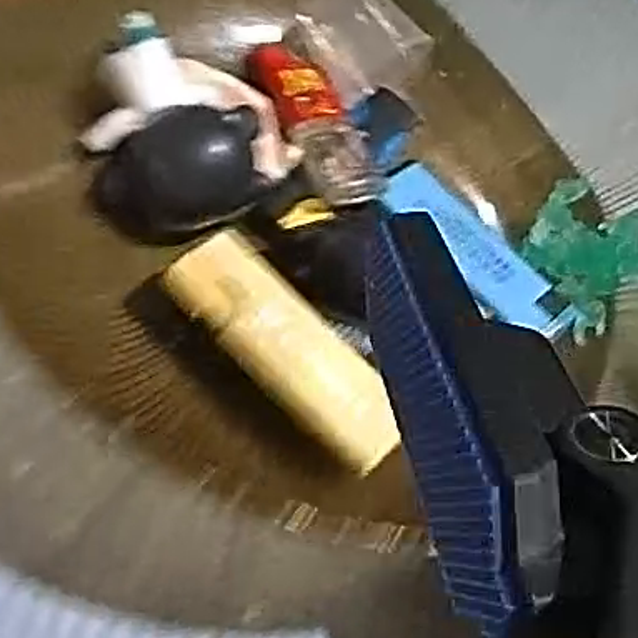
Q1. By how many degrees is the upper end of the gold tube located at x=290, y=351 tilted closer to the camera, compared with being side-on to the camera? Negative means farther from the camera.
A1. -1

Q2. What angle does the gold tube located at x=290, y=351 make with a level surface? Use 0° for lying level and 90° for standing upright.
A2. 7 degrees

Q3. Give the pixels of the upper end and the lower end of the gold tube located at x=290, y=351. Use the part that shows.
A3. x=187, y=246 and x=394, y=453

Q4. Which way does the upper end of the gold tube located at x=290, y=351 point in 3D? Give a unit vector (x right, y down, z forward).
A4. x=-0.70, y=-0.71, z=0.02

